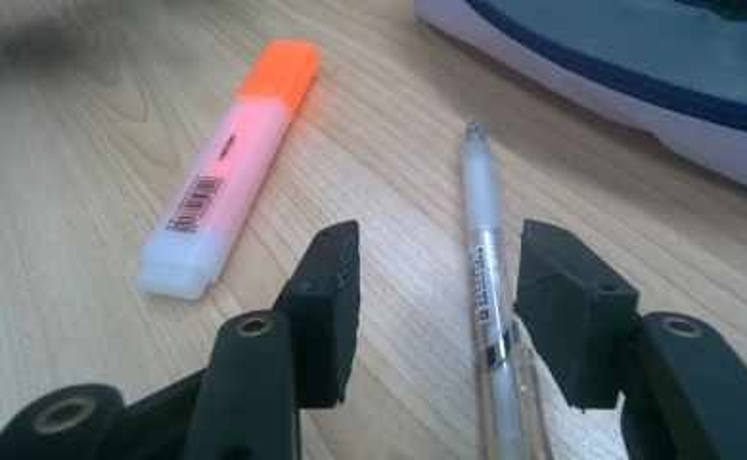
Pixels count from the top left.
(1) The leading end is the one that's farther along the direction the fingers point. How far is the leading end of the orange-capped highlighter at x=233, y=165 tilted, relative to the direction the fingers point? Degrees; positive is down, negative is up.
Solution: -40
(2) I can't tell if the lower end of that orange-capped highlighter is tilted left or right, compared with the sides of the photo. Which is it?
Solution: Left.
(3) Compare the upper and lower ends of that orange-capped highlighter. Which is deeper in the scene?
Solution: Upper.
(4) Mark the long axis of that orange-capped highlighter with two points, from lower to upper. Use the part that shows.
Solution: x=164, y=297 and x=300, y=37
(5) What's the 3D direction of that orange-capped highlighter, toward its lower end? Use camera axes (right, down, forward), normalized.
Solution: [-0.22, 0.84, -0.50]
